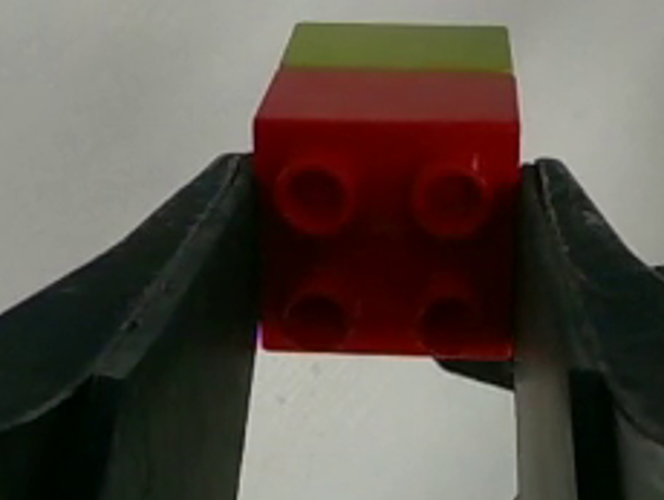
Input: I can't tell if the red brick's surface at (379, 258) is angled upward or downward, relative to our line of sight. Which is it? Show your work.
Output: Normal (right, down, forward): (-0.07, 0.42, -0.91)
Result: downward
